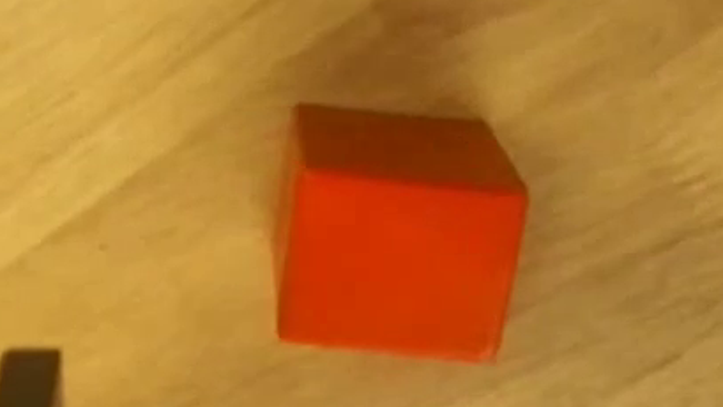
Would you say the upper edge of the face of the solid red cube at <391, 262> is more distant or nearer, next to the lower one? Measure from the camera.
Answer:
Nearer
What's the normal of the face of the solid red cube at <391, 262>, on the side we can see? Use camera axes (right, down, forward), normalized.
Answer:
[0.07, 0.32, -0.94]
